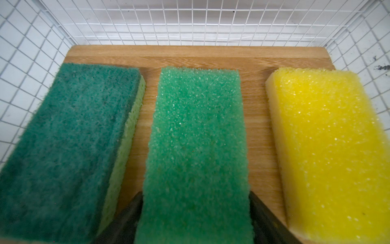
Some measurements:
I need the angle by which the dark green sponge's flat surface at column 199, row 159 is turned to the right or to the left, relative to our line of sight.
3 degrees to the right
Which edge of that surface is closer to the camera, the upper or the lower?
the lower edge
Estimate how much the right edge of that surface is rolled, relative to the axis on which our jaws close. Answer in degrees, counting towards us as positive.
0
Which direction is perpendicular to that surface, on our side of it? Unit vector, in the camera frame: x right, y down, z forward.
(0.01, -0.39, -0.92)
